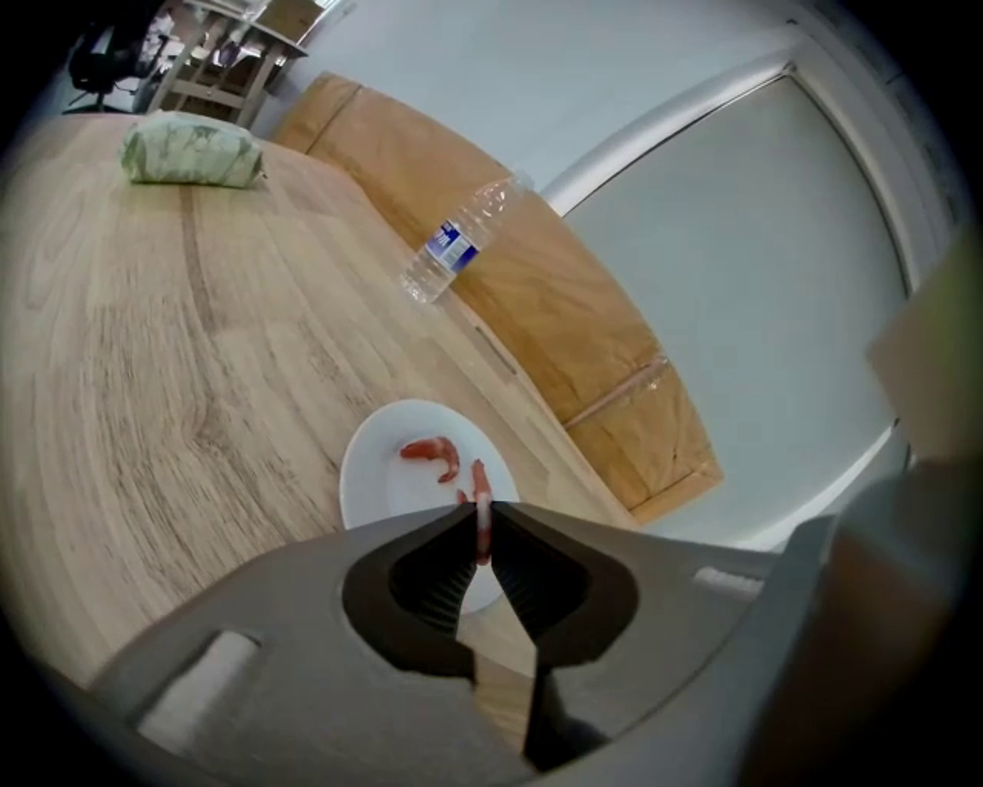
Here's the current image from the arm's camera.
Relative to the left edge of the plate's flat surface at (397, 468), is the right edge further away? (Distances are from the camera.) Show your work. Normal (right, down, forward): [0.73, -0.48, -0.48]
Result: yes
